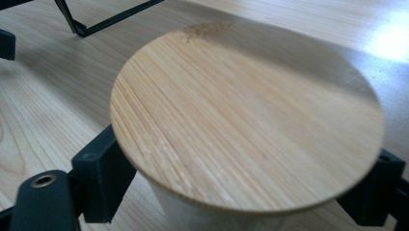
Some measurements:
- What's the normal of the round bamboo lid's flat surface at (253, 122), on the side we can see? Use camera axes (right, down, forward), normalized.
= [-0.04, -0.66, -0.75]
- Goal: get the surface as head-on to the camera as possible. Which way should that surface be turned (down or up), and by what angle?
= turn it down by 39°
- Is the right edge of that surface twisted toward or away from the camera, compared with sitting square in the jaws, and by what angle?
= toward by 3°
